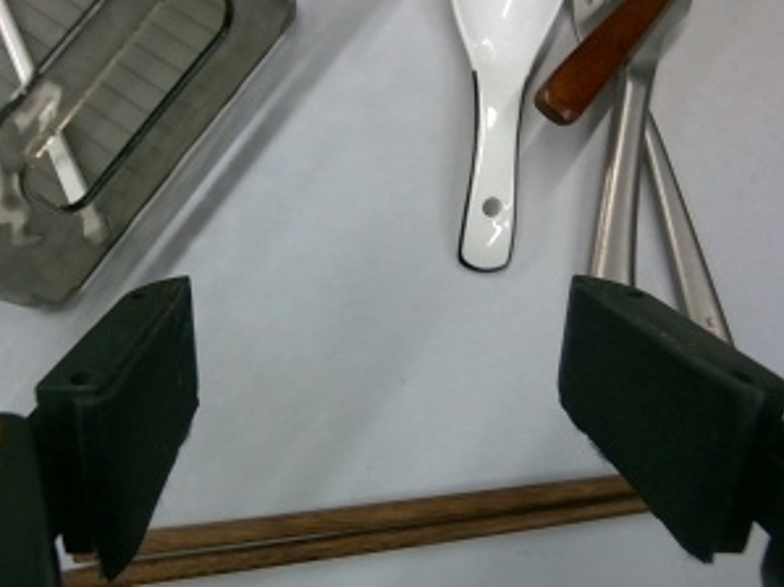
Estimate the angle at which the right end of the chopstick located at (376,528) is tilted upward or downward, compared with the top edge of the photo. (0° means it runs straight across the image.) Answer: 7 degrees upward.
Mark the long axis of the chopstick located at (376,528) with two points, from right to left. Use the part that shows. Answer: (640,495) and (114,560)
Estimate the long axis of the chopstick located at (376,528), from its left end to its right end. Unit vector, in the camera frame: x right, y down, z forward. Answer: [0.99, -0.14, 0.06]
